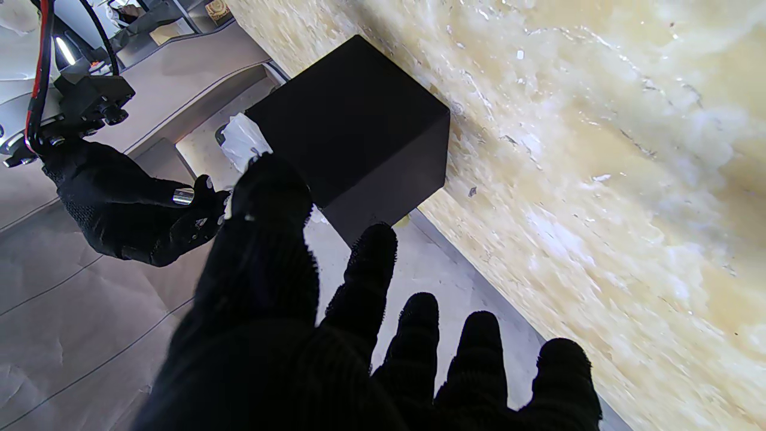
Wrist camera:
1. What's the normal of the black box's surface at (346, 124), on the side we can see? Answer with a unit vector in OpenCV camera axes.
(-0.12, -0.38, -0.92)
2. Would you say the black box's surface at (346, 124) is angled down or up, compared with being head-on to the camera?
up
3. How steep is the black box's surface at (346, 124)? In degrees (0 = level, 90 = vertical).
90 degrees
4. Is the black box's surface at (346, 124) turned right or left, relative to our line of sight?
left
